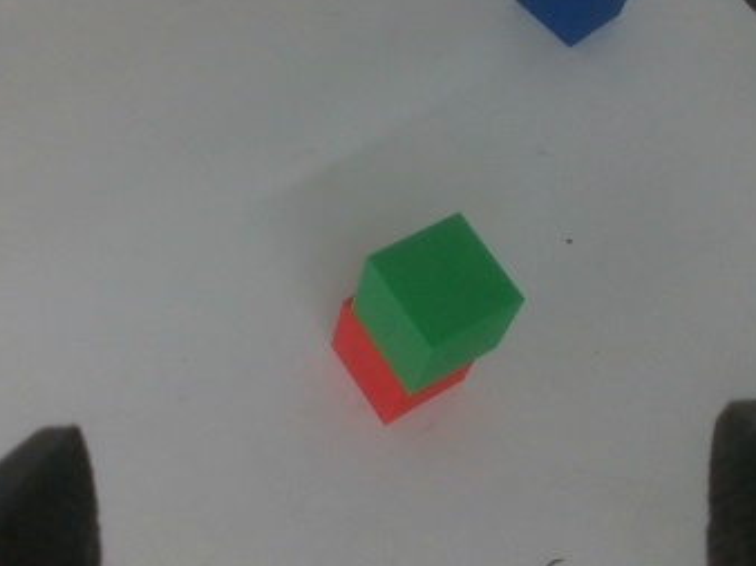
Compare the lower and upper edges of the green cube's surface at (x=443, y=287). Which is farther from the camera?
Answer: the upper edge
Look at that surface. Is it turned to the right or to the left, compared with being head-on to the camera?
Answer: to the right
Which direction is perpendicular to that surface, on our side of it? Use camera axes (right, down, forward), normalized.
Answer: [0.11, -0.41, -0.91]
